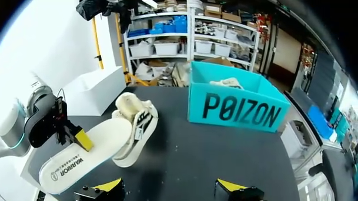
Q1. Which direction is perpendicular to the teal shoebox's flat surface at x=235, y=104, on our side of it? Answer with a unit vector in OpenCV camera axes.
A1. x=-0.09, y=0.51, z=-0.85

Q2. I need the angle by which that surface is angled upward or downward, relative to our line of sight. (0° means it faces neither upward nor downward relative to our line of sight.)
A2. 34° down

